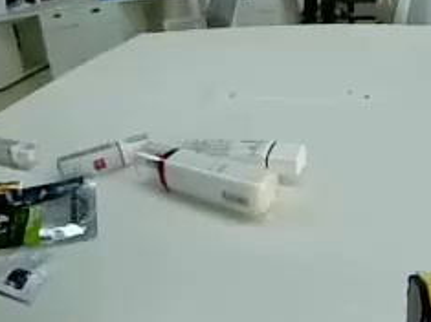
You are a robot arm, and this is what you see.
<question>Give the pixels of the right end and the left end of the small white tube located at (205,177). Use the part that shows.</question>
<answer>(275,197) and (135,156)</answer>
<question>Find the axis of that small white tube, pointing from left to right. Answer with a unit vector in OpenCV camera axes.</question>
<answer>[0.80, 0.21, -0.56]</answer>
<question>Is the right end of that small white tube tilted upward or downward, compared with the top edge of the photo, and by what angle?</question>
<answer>16 deg down</answer>
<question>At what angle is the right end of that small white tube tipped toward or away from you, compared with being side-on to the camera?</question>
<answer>36 deg toward</answer>
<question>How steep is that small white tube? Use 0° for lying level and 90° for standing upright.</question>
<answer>1 deg</answer>
